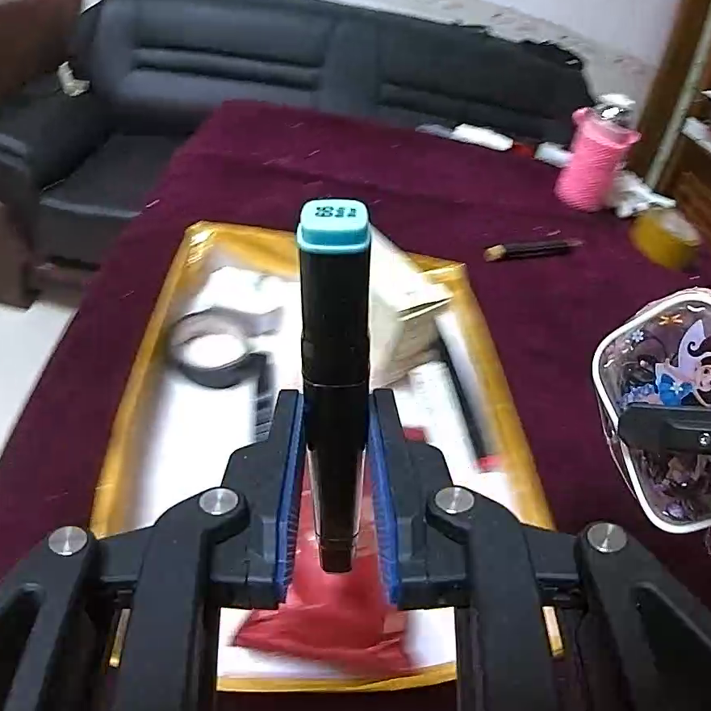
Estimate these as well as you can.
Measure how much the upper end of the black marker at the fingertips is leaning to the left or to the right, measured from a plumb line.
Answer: To the left by 15°.
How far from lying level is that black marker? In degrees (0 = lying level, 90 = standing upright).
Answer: 72°.
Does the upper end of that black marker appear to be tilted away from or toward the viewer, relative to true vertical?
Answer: Away from the viewer.
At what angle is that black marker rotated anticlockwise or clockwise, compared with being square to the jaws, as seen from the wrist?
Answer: Anticlockwise by 1°.
